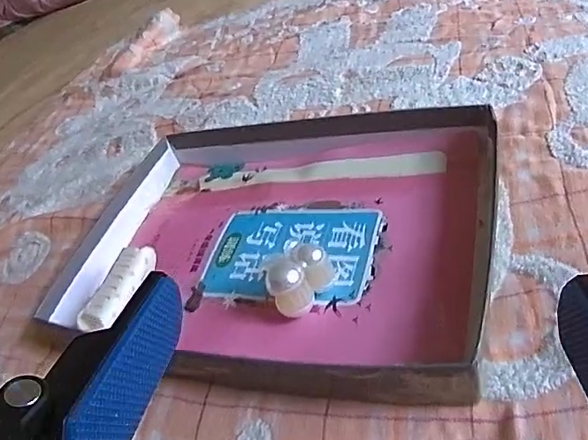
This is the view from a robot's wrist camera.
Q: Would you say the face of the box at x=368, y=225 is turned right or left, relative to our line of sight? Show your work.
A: Normal (right, down, forward): [-0.31, -0.72, -0.62]
Result: Left
